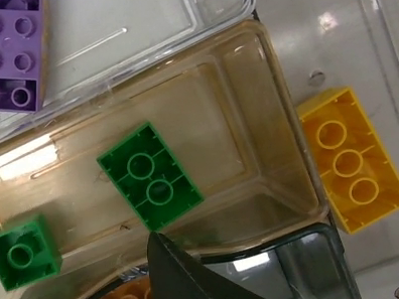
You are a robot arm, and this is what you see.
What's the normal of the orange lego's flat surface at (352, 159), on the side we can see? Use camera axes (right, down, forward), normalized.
x=0.20, y=0.08, z=-0.98

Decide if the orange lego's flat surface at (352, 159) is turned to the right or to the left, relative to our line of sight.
to the right

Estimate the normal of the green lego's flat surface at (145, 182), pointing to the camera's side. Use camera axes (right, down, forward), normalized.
x=0.18, y=0.04, z=-0.98

